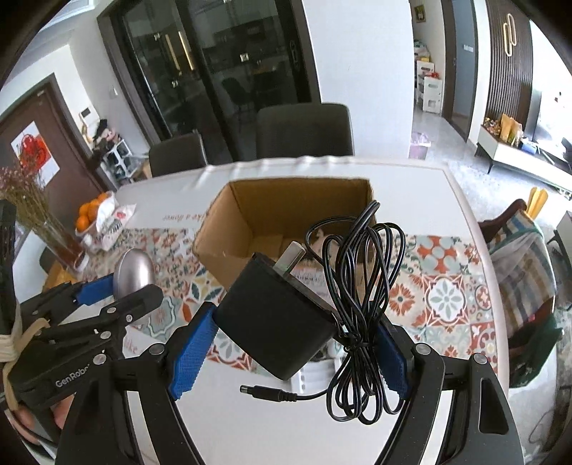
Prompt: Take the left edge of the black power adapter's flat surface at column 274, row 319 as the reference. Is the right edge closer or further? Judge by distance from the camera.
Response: Closer

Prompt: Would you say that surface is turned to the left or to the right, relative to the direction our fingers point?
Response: Left

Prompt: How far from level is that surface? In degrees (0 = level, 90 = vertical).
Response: 36°

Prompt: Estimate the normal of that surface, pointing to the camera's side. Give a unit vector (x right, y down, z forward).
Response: x=-0.26, y=-0.07, z=-0.96

